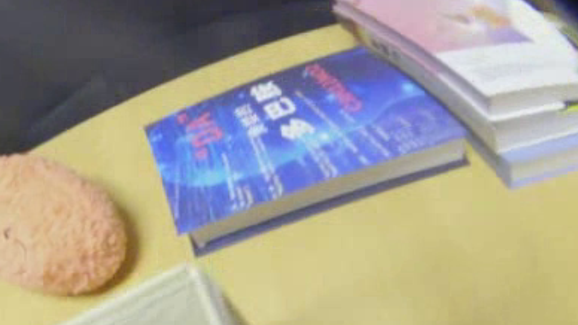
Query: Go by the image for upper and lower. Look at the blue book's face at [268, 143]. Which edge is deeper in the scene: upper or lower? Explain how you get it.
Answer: Normal (right, down, forward): (-0.27, -0.67, -0.69)
Result: The upper edge.
